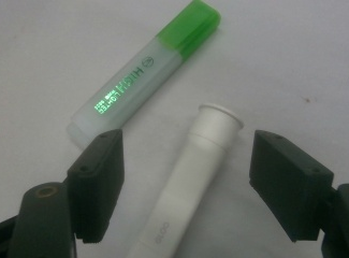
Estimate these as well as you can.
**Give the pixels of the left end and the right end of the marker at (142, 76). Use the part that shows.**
(75, 142) and (213, 7)

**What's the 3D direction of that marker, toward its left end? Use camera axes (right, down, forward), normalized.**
[-0.68, 0.71, -0.17]

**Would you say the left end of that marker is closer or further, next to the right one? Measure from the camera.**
closer

